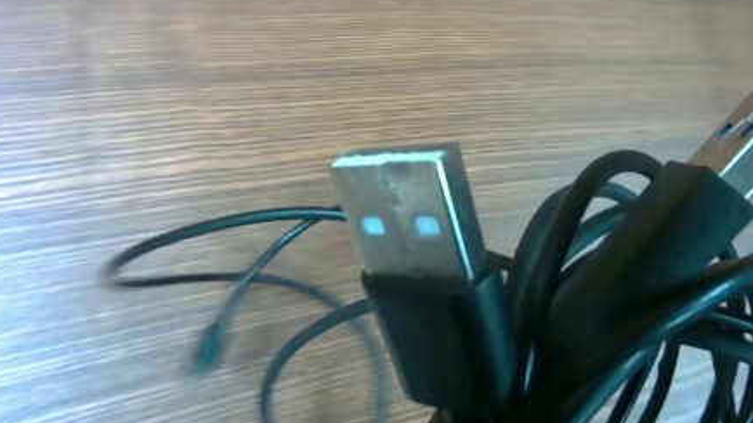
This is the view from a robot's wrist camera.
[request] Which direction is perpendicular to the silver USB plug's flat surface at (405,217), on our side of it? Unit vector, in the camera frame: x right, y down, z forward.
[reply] (-0.52, 0.40, -0.76)
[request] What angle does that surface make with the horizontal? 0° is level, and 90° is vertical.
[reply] 55 deg.
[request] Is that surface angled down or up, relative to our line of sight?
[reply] Down.
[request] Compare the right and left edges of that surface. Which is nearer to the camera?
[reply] Right.
